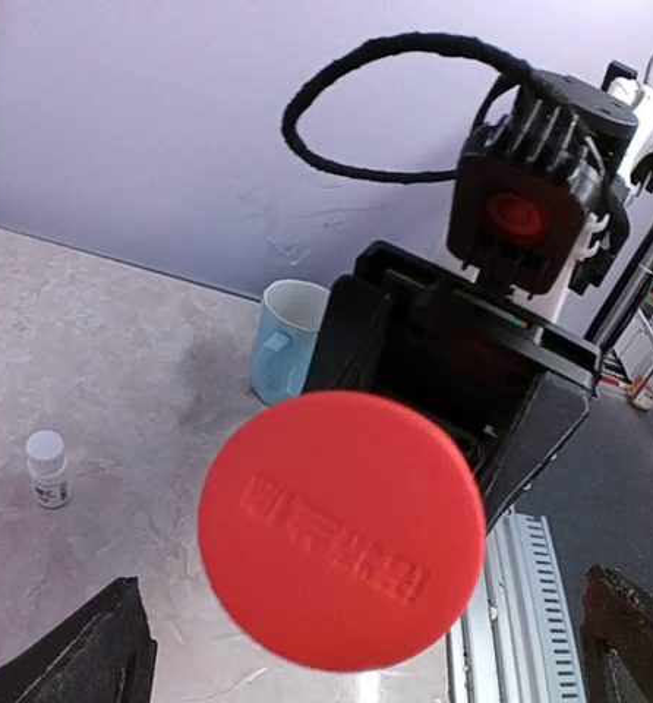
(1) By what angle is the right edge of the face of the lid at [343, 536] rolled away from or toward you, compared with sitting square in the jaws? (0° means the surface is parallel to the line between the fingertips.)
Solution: Toward by 8 deg
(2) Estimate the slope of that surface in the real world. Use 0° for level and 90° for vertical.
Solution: 50 deg
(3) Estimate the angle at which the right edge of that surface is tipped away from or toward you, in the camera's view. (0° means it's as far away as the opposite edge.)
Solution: Toward by 10 deg
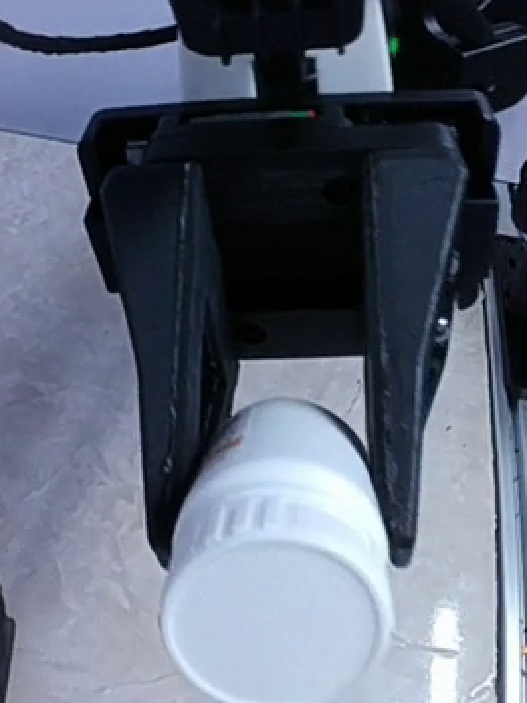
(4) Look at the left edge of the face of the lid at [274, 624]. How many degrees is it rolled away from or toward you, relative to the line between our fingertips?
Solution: Away by 4 deg
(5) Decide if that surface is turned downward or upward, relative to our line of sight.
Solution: Down
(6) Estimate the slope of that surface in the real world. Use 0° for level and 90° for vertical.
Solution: 56 deg
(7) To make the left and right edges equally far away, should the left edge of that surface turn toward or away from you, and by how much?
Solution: Turn it toward me by 6 deg
